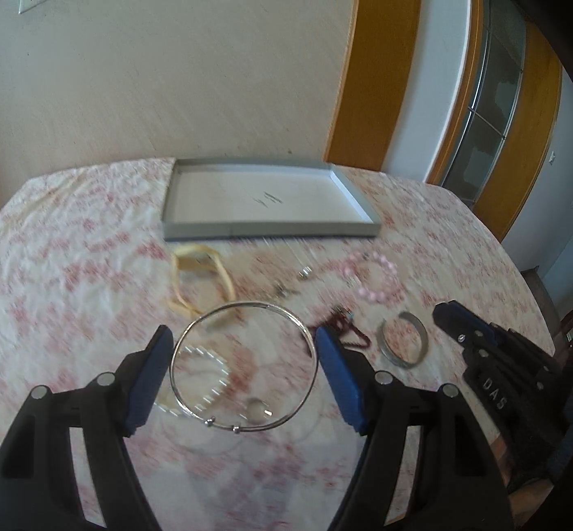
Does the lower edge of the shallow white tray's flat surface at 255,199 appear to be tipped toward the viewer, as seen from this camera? yes
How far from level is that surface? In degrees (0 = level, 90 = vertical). 1 deg
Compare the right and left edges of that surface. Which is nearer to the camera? the left edge
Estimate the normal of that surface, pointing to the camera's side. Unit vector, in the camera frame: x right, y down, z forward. [0.20, -0.67, -0.72]
